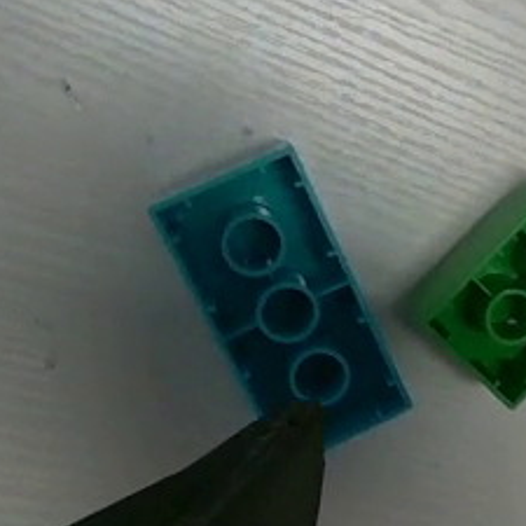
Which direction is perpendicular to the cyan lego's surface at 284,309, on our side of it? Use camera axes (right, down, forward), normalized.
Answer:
[-0.01, 0.21, -0.98]
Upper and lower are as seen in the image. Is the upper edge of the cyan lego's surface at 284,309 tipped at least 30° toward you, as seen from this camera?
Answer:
No.
